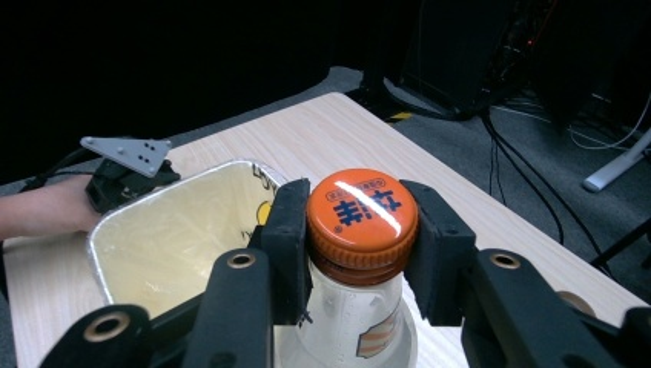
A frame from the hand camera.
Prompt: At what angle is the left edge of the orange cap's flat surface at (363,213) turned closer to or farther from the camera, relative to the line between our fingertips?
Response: closer to the camera by 1 degree

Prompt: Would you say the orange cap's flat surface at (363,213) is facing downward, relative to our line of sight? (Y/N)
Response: N

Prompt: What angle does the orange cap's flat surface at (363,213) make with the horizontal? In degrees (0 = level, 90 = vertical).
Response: 4 degrees

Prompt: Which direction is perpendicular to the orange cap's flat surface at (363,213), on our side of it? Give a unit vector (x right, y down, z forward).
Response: [0.02, -0.75, -0.66]

